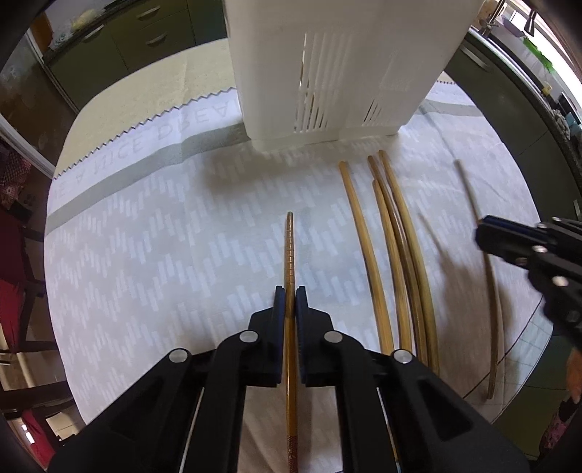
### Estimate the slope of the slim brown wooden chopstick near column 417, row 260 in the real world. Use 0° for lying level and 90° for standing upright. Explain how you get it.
Ends: upper column 379, row 150; lower column 434, row 375
Axis, lower to upper (right, down, forward): [-0.19, -0.95, 0.26]
Up: [0.05, -0.27, -0.96]
Result: 0 deg

